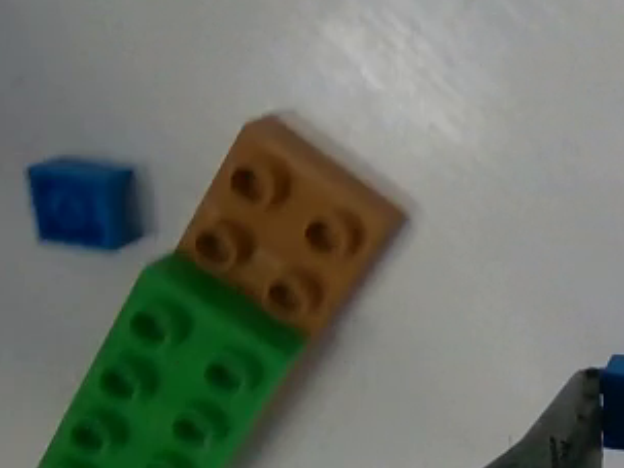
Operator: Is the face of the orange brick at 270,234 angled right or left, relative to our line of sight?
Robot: Left.
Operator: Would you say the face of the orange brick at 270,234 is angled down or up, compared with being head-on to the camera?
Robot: Down.
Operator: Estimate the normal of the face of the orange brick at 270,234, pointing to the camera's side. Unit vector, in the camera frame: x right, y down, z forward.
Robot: (-0.36, 0.17, -0.92)
